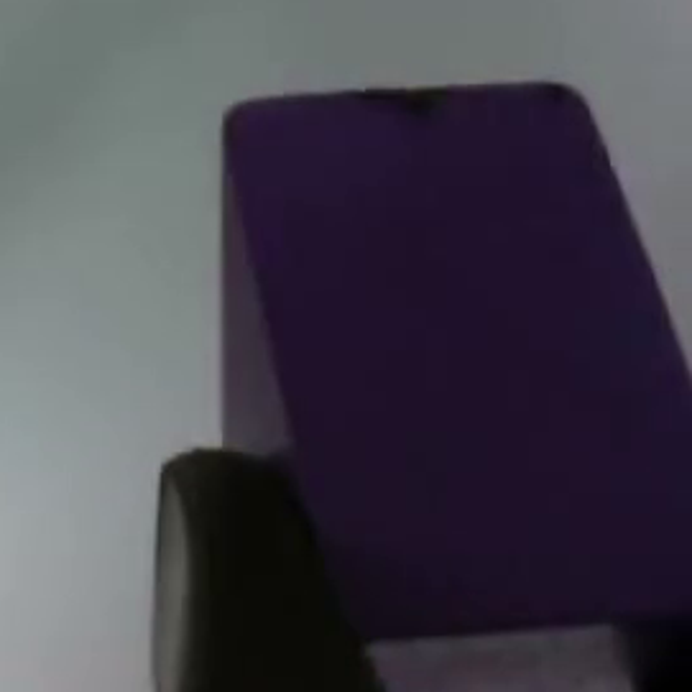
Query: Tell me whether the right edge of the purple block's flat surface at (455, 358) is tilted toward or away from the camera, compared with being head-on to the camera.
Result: Away.
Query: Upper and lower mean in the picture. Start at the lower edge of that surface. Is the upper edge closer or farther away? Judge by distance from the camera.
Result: Farther away.
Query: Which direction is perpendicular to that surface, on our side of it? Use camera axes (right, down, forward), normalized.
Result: [0.13, -0.54, -0.83]
